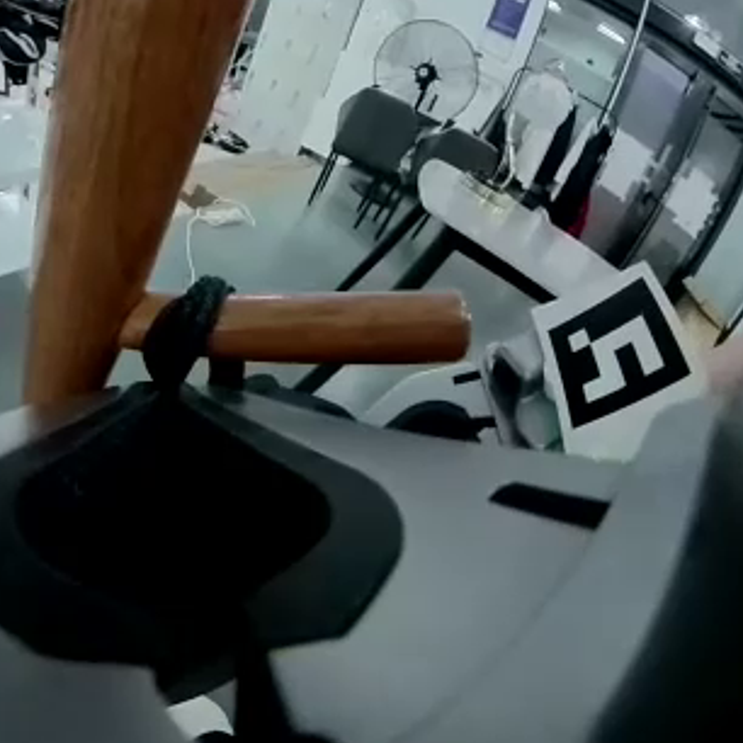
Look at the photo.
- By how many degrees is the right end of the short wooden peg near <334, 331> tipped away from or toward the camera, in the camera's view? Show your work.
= Ends: right <470, 323>; left <208, 329>
Axis, left to right (right, down, forward): (0.90, -0.05, 0.43)
Result: 23 deg away
